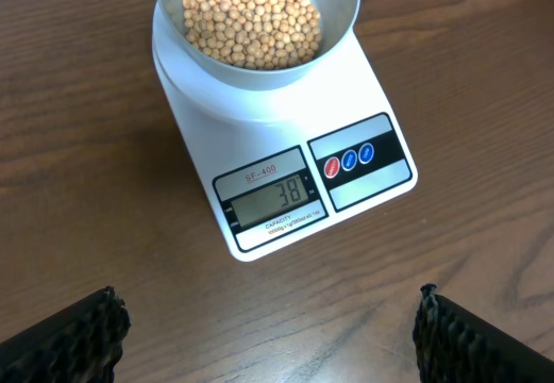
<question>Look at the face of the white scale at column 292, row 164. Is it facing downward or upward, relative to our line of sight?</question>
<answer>up</answer>
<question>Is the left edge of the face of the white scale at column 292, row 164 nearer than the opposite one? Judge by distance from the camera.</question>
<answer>yes</answer>
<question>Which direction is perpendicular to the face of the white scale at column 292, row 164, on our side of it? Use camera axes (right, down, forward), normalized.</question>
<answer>[0.17, -0.10, -0.98]</answer>
